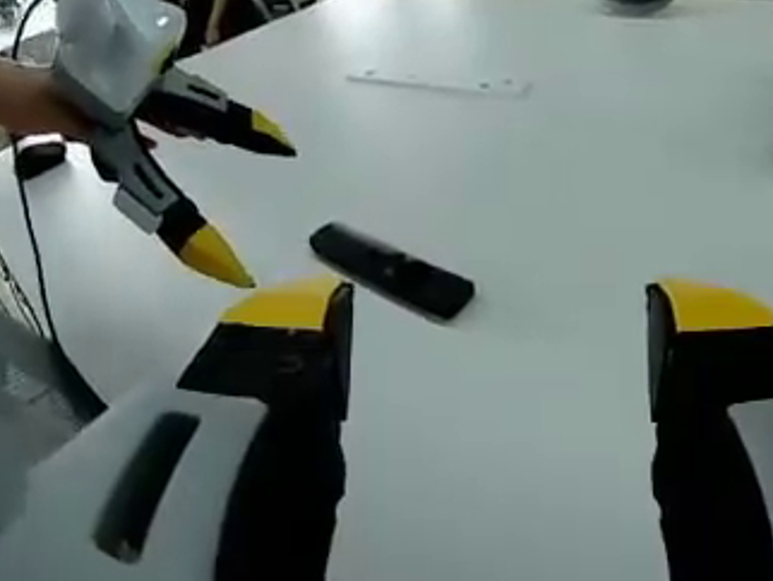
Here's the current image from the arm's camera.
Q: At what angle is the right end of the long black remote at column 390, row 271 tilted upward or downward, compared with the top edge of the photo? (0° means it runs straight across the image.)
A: 26° down.
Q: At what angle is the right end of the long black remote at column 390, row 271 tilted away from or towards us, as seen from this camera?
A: 37° towards.
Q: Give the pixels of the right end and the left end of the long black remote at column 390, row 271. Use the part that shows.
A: column 468, row 307 and column 314, row 231
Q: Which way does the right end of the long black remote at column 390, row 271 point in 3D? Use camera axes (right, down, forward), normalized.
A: x=0.72, y=0.38, z=-0.58
